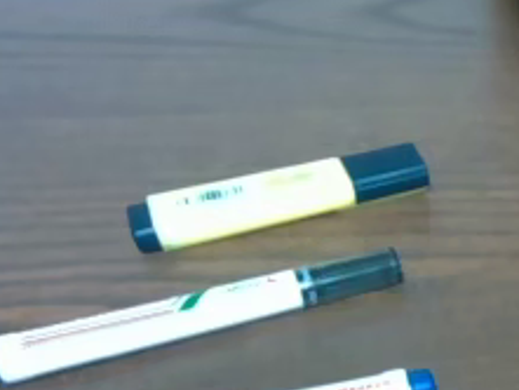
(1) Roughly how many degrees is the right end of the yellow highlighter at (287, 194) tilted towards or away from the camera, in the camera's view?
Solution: away from the camera by 4 deg
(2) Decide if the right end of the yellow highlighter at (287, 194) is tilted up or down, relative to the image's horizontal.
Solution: up
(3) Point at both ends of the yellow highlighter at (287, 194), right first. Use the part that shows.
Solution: (425, 162) and (130, 231)
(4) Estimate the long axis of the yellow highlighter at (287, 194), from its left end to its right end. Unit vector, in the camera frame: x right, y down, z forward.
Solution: [0.96, -0.28, 0.04]
